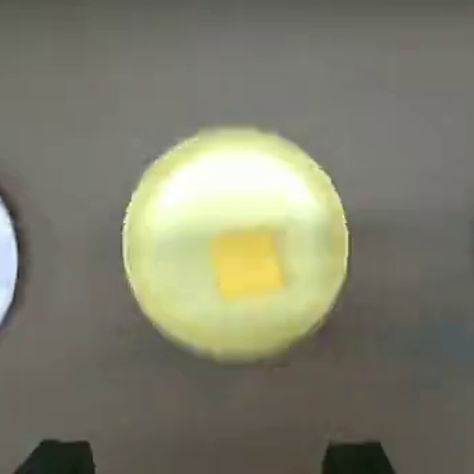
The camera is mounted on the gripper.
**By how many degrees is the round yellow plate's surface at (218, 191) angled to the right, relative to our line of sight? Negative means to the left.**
-3

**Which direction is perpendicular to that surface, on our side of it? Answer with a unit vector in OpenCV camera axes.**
x=-0.02, y=0.05, z=-1.00

